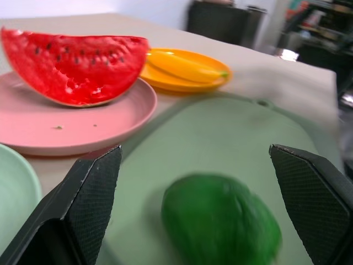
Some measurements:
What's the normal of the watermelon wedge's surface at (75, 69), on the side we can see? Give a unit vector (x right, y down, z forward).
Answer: [0.35, 0.10, -0.93]
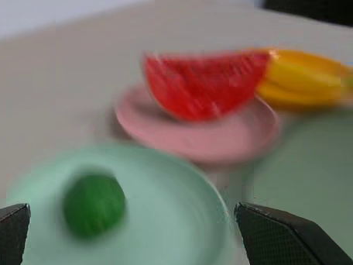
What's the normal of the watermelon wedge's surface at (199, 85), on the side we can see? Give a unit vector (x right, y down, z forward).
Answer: [0.27, 0.05, -0.96]
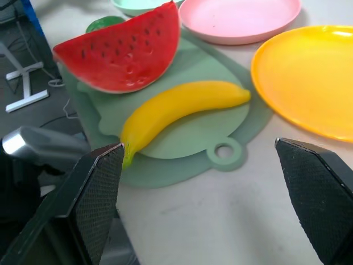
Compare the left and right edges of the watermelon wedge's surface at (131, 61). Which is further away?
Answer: the right edge
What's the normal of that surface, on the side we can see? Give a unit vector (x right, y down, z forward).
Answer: [0.45, 0.26, -0.85]
